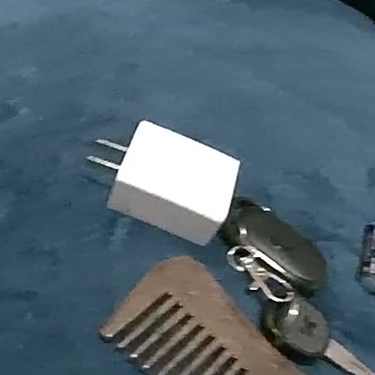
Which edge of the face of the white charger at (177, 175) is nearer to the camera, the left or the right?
left
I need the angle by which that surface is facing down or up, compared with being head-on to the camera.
38° up
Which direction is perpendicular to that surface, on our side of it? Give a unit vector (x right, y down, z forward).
[0.32, -0.57, -0.76]
